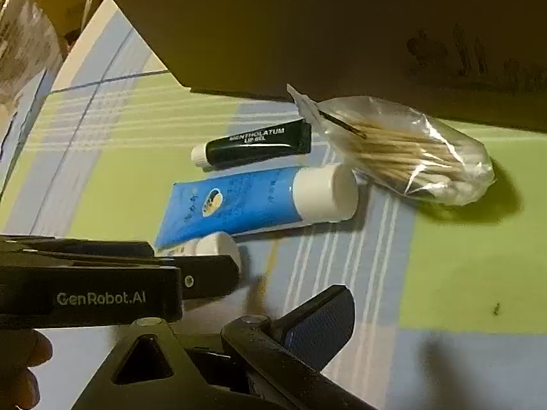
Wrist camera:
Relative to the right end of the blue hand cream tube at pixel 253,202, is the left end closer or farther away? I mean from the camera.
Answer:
Farther away.
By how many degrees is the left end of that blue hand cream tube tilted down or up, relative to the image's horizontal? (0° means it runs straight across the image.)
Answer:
8 degrees down.
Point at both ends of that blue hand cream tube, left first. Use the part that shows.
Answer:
150,216 and 357,188
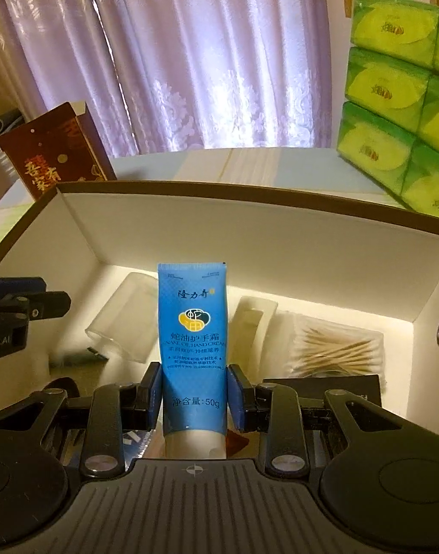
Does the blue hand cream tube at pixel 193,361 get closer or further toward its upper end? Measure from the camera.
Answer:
Further.
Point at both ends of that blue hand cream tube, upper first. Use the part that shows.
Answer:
187,263 and 199,459
